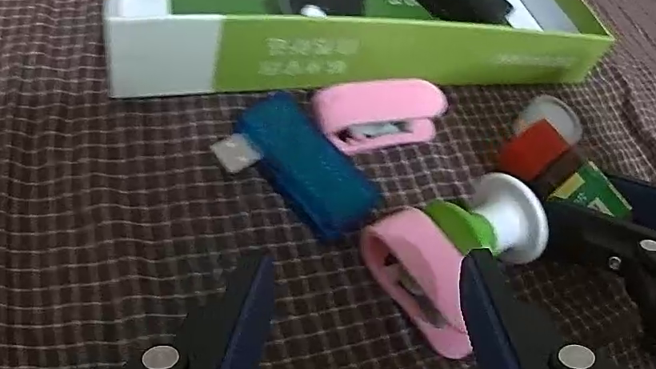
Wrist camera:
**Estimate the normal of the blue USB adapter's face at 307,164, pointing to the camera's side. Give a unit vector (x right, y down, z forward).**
[0.23, -0.49, -0.84]

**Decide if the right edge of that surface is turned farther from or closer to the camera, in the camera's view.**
farther

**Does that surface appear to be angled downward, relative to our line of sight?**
no

